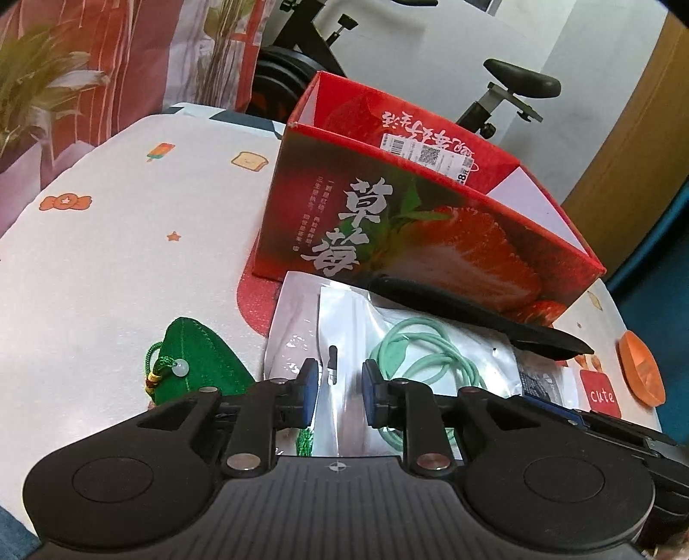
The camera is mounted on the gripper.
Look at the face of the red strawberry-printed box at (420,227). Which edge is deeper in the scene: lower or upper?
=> The lower edge
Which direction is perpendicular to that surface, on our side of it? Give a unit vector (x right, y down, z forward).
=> [-0.02, 0.70, -0.71]
